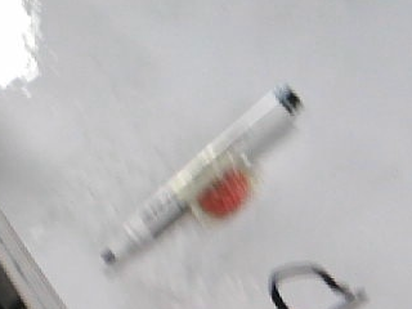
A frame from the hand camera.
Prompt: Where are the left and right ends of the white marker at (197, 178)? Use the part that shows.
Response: (104, 260) and (293, 92)

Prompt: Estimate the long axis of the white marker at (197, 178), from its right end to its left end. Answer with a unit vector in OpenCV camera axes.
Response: x=-0.75, y=0.66, z=0.07

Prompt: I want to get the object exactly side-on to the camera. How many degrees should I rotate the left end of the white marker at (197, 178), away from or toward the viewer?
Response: Turn it toward the viewer by 6°

